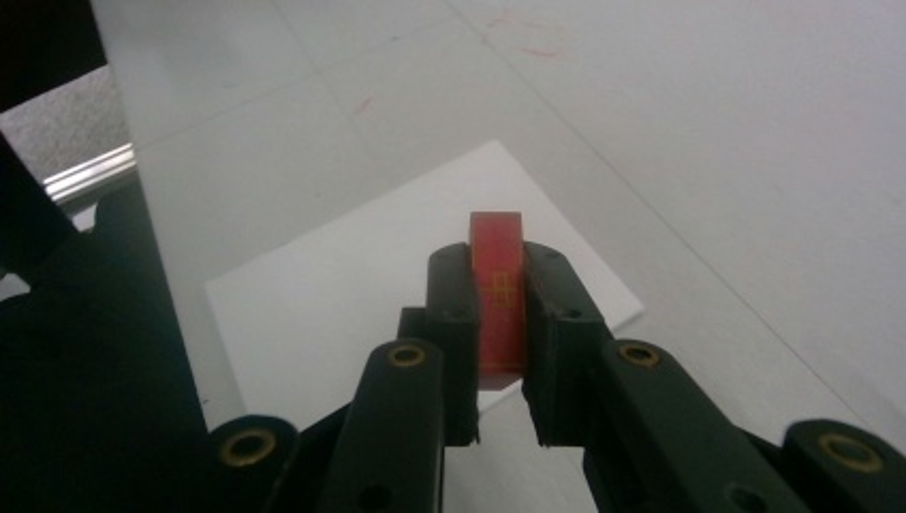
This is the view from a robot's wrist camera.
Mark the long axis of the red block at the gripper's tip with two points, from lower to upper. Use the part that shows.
(505,389) and (495,211)

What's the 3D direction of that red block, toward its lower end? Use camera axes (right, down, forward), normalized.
[0.00, 0.88, -0.47]

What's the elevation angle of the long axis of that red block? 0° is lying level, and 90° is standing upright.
1°.

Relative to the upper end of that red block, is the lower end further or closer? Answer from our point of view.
Closer.

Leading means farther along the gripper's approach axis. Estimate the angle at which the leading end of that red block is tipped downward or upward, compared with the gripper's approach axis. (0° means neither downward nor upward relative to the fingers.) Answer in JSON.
{"direction": "up", "degrees": 44}

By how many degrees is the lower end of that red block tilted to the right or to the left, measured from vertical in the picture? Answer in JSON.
{"direction": "right", "degrees": 3}

